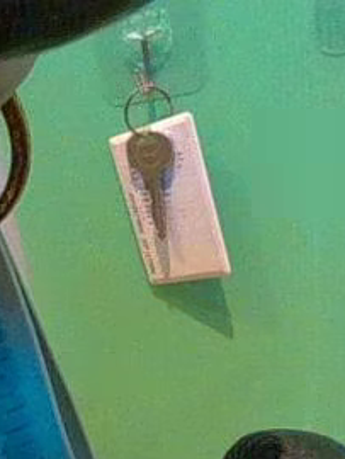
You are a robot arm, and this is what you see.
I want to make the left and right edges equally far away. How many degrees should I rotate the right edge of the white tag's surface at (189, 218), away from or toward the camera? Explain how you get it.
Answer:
Normal (right, down, forward): [-0.47, 0.29, -0.84]
Result: turn it 28 deg away from the camera
